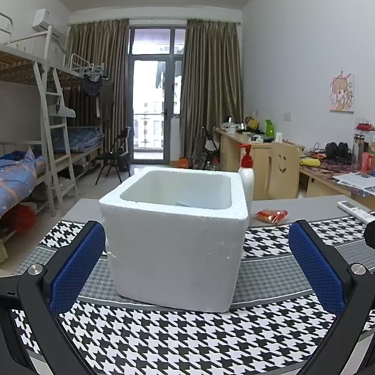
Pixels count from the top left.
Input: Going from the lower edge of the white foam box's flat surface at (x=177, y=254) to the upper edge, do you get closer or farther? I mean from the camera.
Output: closer
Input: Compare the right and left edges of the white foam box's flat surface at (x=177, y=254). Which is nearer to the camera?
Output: the right edge
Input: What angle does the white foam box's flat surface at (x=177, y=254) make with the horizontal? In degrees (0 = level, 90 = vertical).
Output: 90°
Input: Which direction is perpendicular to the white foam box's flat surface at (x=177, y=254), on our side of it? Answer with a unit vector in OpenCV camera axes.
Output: [-0.17, 0.33, -0.93]
